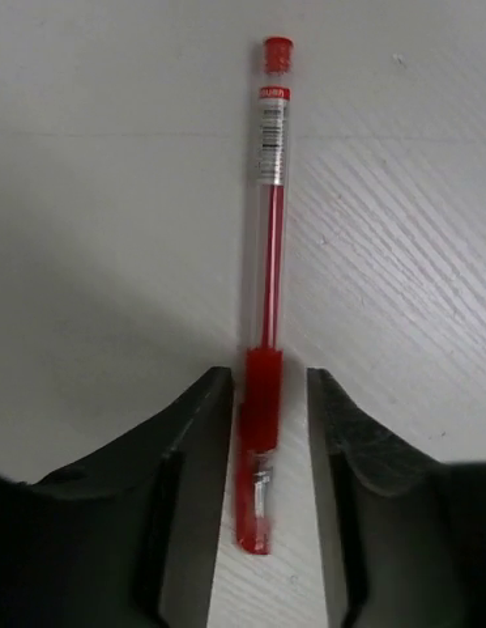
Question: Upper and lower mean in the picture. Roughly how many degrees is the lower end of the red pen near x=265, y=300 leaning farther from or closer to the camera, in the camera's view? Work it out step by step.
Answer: Ends: lower x=253, y=553; upper x=278, y=37
Axis, upper to lower (right, down, forward): [-0.04, 0.99, 0.10]
Result: Farther by 5°.

